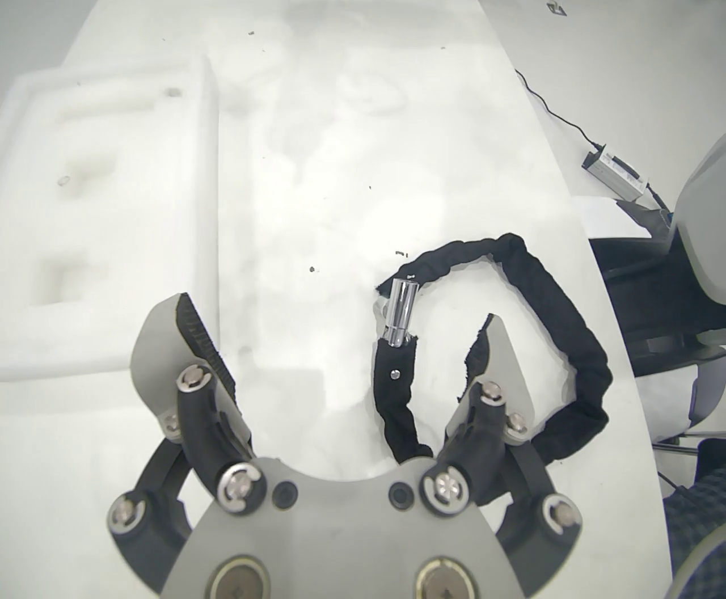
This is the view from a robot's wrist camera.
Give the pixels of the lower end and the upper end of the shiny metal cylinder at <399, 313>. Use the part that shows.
<392, 346> and <405, 279>
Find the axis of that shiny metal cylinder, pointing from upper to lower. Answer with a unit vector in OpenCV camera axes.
(-0.19, 0.98, 0.06)
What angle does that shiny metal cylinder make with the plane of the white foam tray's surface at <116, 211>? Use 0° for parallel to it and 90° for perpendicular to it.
21 degrees
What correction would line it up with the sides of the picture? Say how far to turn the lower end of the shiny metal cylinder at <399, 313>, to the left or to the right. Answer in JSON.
{"turn": "right", "degrees": 11}
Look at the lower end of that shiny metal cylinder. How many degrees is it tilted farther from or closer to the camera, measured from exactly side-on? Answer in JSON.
{"direction": "farther", "degrees": 5}
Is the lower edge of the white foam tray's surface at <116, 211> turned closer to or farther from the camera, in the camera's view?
closer
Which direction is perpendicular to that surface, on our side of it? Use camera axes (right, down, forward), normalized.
(0.07, -0.30, -0.95)
